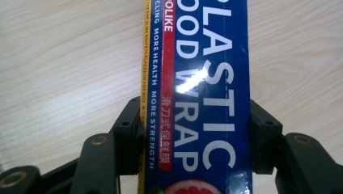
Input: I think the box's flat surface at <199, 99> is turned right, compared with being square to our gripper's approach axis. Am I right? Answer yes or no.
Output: yes
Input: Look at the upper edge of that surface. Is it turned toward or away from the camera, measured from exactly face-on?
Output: away
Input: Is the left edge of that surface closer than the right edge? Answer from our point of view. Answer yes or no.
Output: yes
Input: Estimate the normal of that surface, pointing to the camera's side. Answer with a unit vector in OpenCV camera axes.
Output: x=0.13, y=-0.17, z=-0.98
